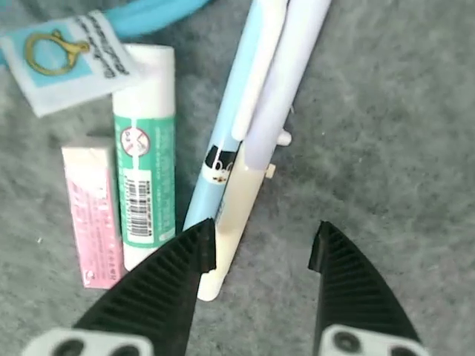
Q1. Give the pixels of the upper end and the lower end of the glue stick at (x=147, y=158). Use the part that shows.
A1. (x=149, y=43) and (x=145, y=269)

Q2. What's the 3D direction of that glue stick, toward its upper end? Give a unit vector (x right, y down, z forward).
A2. (0.10, -0.95, -0.30)

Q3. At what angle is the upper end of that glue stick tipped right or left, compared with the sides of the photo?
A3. 1° right

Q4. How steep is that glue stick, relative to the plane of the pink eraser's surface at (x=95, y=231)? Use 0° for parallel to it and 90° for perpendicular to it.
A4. 4°

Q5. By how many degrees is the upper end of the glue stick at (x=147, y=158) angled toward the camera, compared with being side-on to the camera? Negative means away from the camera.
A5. 17

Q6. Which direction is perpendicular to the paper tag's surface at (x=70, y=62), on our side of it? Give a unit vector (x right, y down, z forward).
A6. (0.53, -0.19, -0.83)

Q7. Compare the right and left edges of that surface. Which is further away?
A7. the right edge

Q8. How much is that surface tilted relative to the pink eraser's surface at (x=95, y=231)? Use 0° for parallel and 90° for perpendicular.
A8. 44°

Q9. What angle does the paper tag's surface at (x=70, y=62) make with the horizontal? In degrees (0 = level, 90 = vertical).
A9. 47°

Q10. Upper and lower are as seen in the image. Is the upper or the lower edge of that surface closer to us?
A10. the lower edge

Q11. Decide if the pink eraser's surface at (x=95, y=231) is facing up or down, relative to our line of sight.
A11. down

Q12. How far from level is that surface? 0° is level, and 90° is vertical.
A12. 5°

